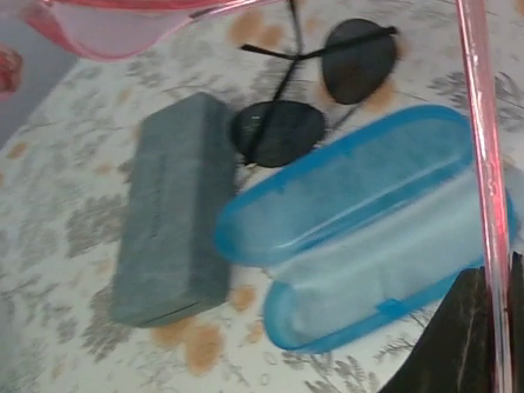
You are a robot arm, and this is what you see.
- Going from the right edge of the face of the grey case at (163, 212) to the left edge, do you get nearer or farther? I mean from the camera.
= Farther
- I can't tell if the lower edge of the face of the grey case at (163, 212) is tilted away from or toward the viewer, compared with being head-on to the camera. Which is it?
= Toward
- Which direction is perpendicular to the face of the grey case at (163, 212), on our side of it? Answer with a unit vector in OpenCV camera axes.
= (-0.66, -0.33, -0.67)
